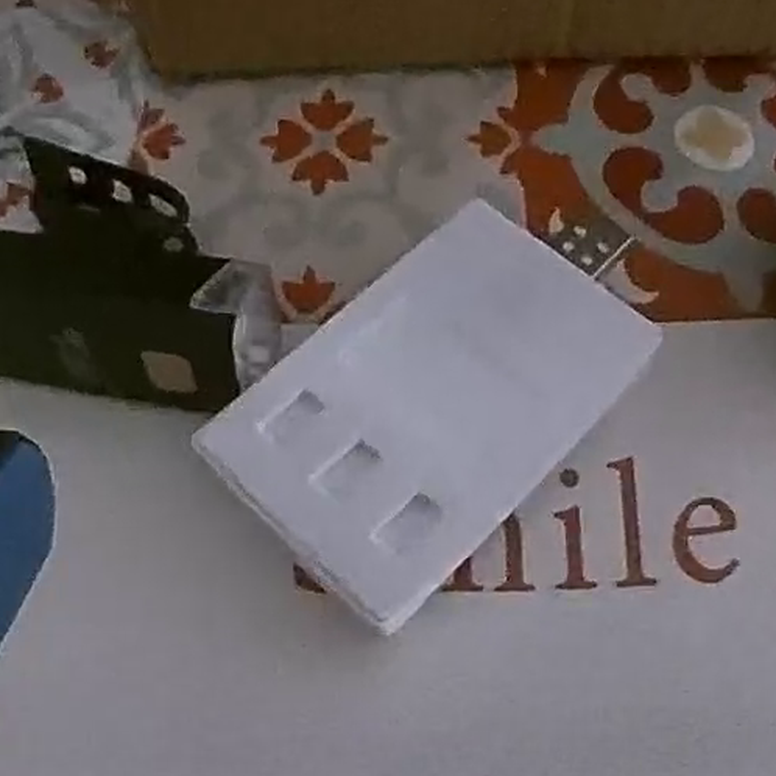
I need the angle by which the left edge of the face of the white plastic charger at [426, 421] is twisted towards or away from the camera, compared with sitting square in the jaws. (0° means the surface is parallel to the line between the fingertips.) 0°
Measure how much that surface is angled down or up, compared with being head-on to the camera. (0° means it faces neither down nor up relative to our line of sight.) 23° up
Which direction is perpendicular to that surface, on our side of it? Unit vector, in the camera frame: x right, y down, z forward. x=-0.02, y=-0.42, z=-0.91
